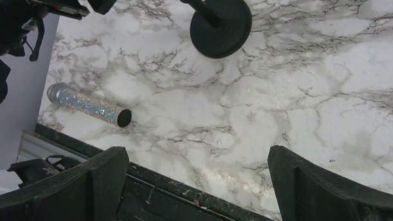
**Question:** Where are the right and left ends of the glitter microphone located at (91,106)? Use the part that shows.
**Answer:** (130,121) and (47,89)

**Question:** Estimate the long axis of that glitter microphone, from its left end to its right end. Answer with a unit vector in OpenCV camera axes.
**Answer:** x=0.84, y=0.25, z=-0.48

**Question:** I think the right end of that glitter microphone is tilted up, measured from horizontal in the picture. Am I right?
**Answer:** No

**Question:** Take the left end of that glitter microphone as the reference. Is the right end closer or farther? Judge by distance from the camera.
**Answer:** Closer

